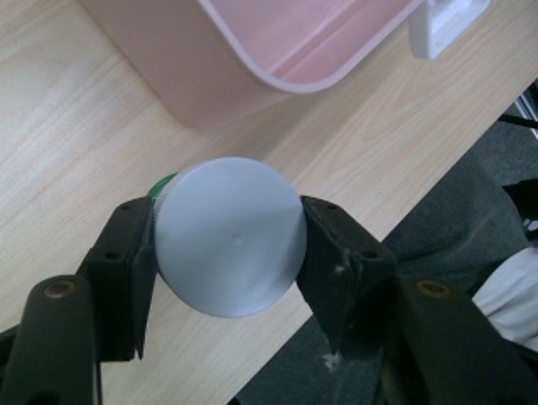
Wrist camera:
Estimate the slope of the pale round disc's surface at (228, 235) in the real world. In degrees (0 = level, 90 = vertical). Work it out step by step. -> Normal (right, down, forward): x=0.30, y=-0.01, z=-0.95
Up: x=0.44, y=0.04, z=-0.90
Result: 9°
